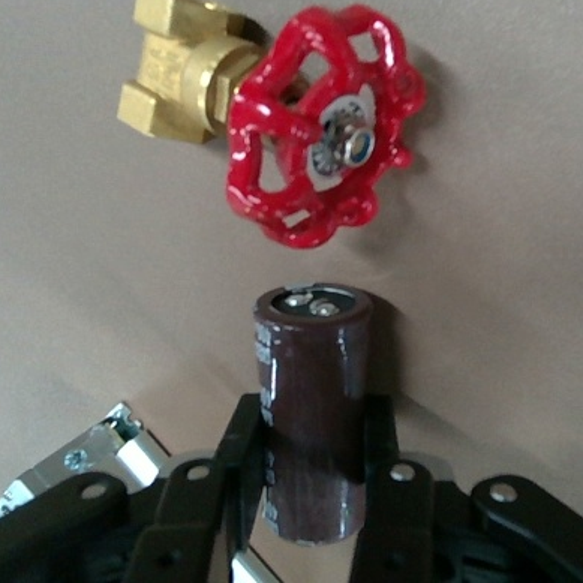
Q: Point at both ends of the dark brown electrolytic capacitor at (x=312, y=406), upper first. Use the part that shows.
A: (x=313, y=284) and (x=311, y=543)
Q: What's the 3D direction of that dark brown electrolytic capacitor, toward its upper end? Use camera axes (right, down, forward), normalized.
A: (0.00, -0.95, -0.32)
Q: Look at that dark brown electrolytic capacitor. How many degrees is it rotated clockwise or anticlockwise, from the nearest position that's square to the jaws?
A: 2 degrees clockwise
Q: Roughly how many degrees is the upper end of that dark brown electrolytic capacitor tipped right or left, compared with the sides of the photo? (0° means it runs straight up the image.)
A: 1 degree right
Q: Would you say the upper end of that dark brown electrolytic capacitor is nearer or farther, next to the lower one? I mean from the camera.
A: nearer
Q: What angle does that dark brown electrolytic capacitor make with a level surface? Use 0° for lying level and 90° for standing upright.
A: 2 degrees
